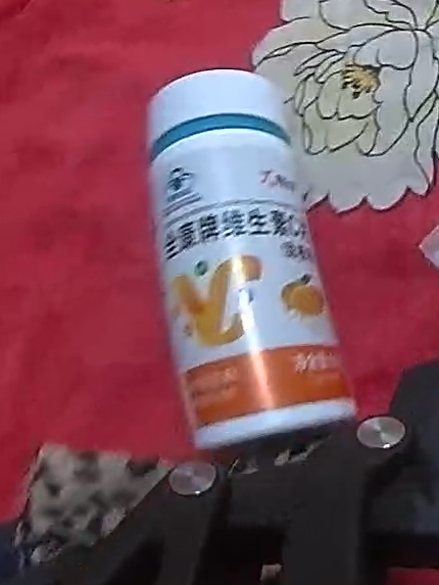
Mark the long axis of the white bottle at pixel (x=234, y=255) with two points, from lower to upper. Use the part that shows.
(x=278, y=437) and (x=210, y=70)
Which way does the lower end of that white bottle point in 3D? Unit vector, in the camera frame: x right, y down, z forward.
[0.17, 0.94, -0.30]
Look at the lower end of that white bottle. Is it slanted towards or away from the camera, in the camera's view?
towards
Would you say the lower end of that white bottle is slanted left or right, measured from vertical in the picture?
right
